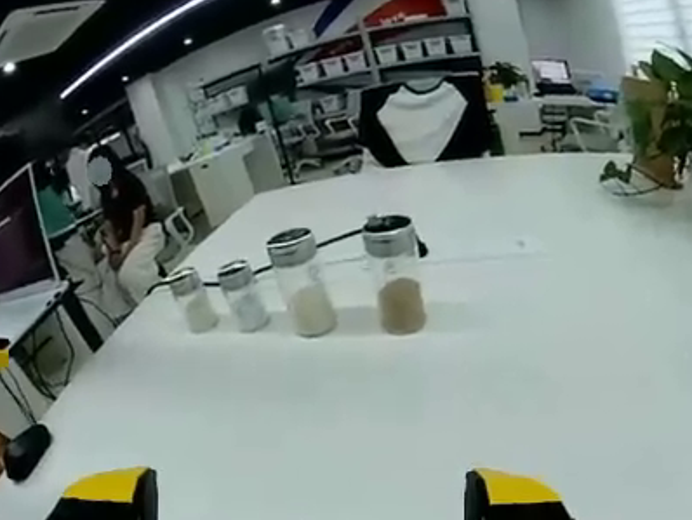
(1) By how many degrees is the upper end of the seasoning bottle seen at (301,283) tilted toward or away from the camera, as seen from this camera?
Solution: Toward the camera by 26 degrees
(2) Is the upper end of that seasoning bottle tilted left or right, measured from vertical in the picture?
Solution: Left
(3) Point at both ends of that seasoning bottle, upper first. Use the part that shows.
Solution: (285,230) and (317,336)
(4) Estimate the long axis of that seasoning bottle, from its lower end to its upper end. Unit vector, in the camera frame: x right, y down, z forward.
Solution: [-0.21, -0.89, -0.41]
